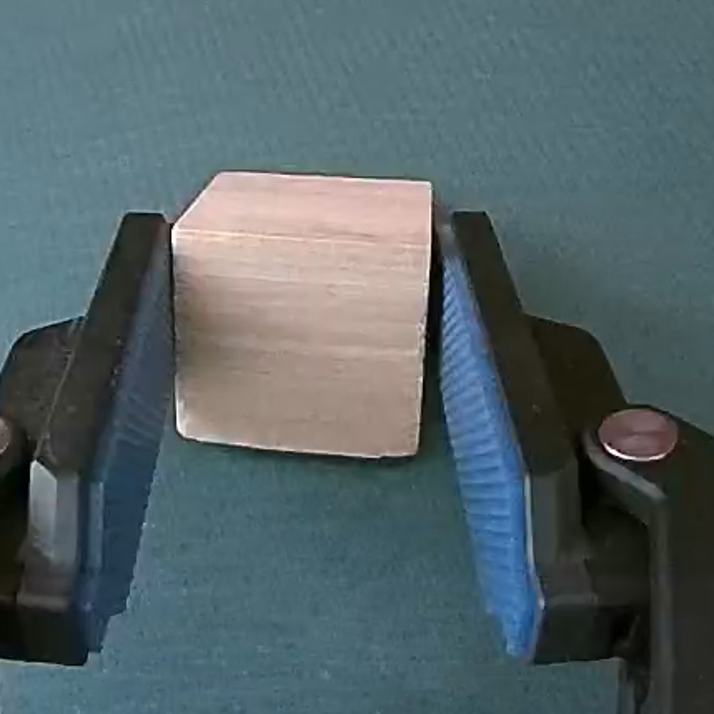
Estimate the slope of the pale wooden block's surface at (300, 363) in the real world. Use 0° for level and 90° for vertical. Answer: 50°
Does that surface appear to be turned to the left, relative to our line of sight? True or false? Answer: True
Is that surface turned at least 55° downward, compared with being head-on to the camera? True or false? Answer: False
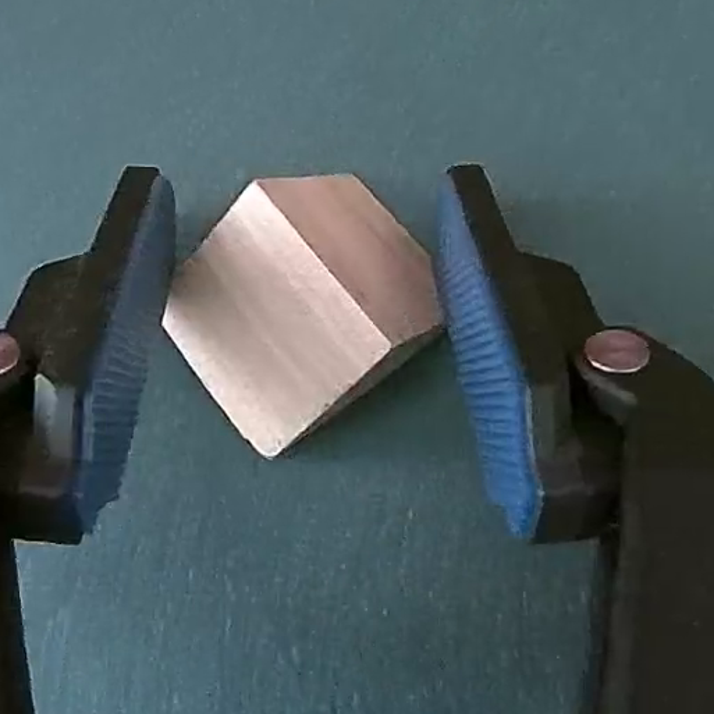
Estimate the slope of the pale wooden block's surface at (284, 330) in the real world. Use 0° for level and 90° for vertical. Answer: 36°
